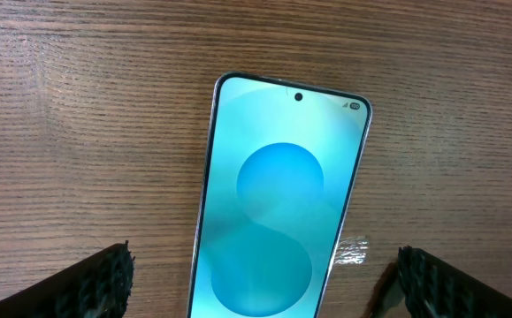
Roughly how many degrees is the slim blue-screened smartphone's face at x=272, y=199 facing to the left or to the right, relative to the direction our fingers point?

9° right

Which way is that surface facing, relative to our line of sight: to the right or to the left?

Right

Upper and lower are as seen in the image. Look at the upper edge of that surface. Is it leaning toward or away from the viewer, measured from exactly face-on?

Toward

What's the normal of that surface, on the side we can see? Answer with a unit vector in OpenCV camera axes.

x=0.10, y=0.26, z=-0.96

